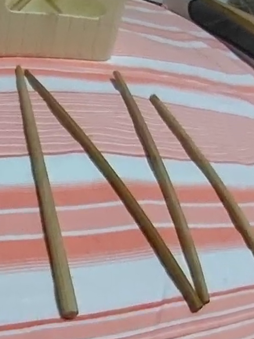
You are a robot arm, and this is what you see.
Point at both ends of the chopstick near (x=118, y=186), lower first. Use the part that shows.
(x=198, y=310) and (x=24, y=70)

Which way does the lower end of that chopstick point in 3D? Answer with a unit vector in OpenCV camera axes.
[0.51, 0.65, -0.56]

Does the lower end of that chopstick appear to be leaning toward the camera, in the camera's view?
yes

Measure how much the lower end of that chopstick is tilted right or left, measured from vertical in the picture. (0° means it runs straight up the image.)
right by 36 degrees

